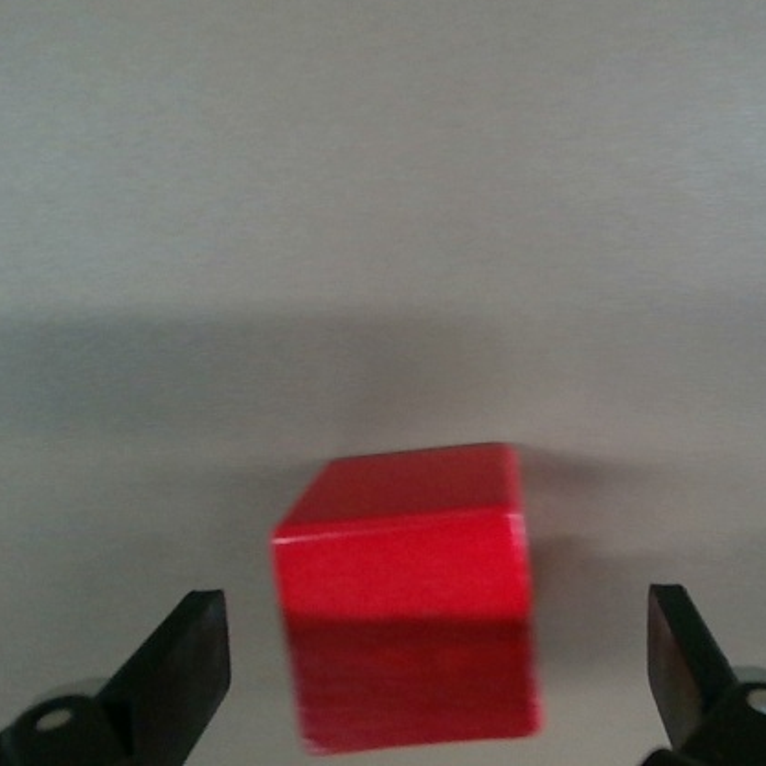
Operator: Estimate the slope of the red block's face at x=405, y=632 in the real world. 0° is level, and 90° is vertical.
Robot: 1°
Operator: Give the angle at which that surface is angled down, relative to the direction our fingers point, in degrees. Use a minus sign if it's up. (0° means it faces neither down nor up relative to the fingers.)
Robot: 1
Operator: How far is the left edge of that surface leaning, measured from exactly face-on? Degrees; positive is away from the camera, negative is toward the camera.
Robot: 7
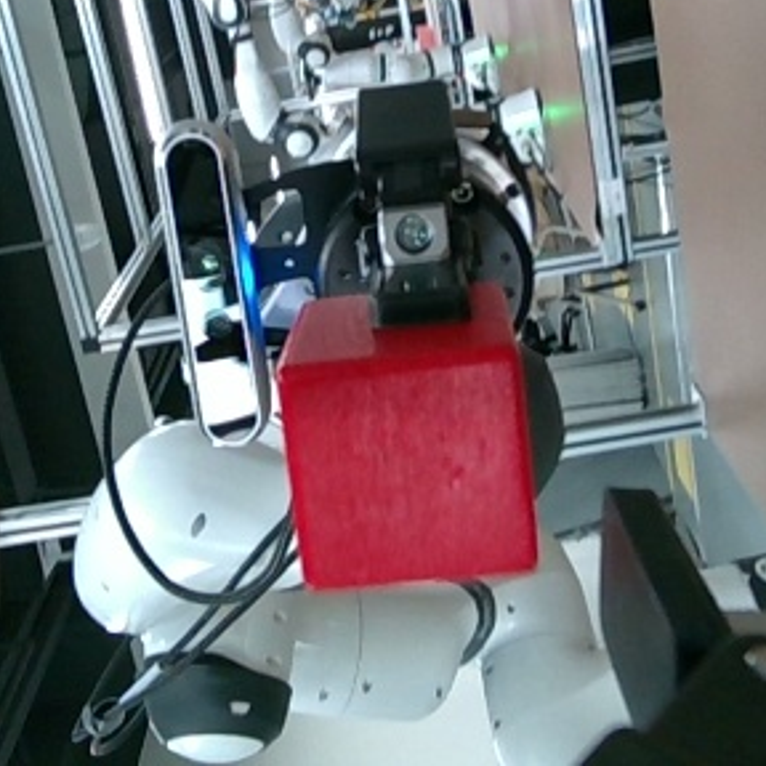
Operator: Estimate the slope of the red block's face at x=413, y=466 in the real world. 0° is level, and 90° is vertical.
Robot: 86°
